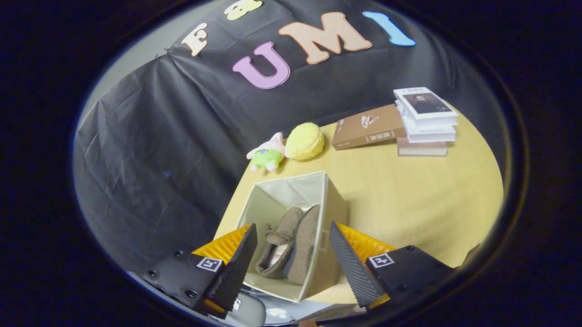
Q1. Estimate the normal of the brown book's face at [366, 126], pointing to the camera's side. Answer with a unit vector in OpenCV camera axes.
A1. [-0.62, -0.64, -0.45]

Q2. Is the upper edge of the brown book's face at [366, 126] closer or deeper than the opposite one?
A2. Deeper

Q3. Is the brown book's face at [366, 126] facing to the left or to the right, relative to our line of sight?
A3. Left

